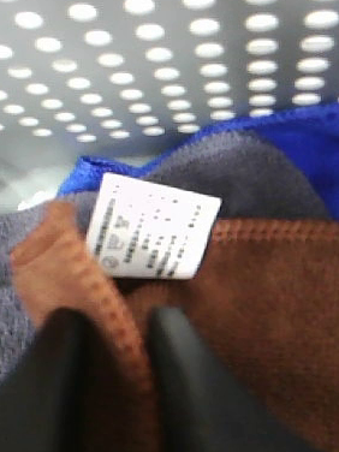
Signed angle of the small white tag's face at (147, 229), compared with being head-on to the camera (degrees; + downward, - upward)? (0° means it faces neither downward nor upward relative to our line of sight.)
32
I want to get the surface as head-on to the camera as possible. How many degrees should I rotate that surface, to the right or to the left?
turn it left by 16 degrees
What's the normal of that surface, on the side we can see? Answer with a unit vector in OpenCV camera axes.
[0.26, 0.51, -0.82]
